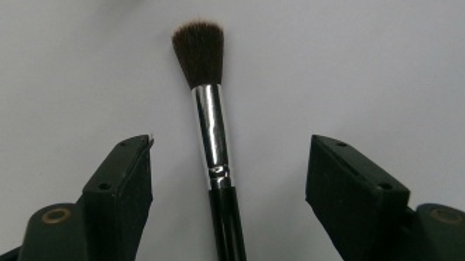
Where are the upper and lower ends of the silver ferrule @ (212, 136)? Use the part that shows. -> (204, 84) and (221, 188)
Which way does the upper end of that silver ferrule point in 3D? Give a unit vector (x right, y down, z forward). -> (-0.18, -0.97, 0.18)
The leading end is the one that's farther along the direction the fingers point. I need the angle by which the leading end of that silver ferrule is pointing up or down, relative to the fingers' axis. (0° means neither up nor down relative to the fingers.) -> up by 63°
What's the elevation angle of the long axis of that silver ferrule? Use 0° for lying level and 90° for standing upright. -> 0°
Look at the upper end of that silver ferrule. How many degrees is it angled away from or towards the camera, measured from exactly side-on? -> away from the camera by 10°
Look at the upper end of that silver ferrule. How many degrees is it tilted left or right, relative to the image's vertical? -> left by 10°
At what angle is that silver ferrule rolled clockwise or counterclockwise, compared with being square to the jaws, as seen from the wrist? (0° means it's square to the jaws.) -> counterclockwise by 10°
